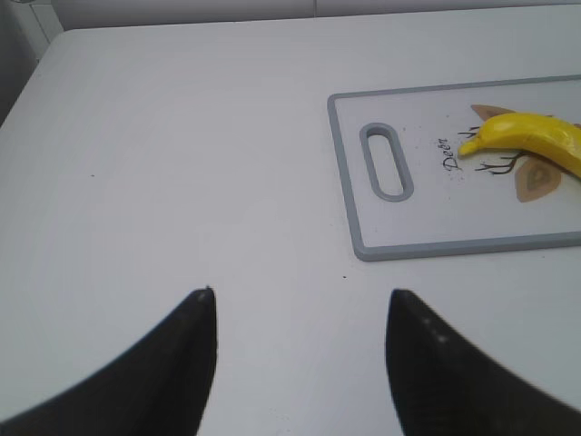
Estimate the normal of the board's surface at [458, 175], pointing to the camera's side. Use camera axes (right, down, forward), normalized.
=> (-0.05, -0.61, -0.79)
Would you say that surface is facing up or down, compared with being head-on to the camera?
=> Up
